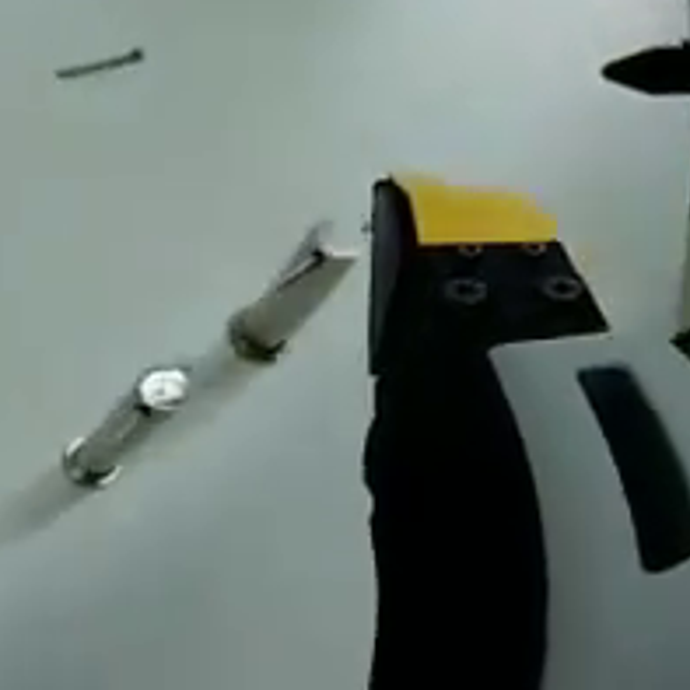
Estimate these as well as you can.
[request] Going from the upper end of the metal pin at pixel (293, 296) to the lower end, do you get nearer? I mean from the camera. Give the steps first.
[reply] Ends: lower (240, 354); upper (344, 236)
Axis, upper to lower (right, down, forward): [-0.49, 0.48, 0.73]
Result: no
